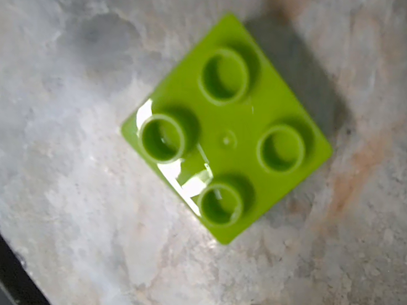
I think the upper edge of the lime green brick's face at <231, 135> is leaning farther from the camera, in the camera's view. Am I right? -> No
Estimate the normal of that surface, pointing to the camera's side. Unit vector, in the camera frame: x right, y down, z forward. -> x=-0.15, y=0.23, z=-0.96
